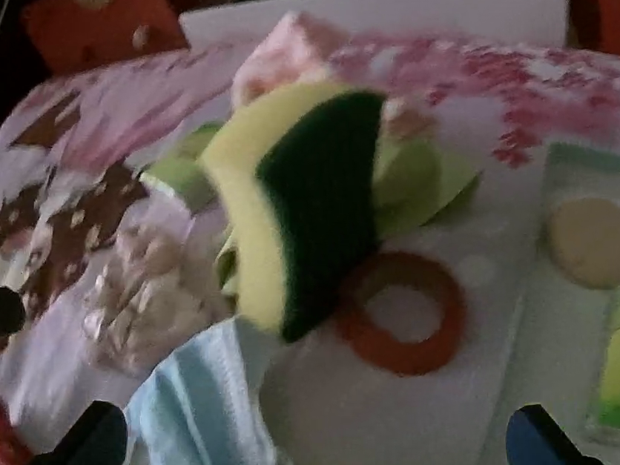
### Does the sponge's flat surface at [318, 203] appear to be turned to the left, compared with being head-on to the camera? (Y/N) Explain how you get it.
Normal (right, down, forward): x=0.78, y=0.34, z=-0.52
Result: N

